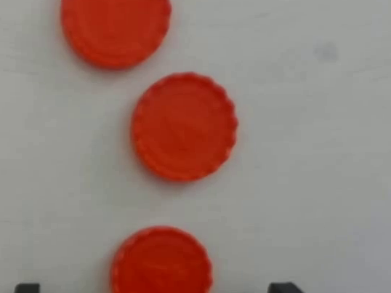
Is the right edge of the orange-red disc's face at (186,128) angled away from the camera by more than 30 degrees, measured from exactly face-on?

no

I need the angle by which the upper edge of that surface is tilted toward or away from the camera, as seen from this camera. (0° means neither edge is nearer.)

away from the camera by 6 degrees

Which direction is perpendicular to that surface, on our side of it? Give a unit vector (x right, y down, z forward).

[0.33, -0.06, -0.94]

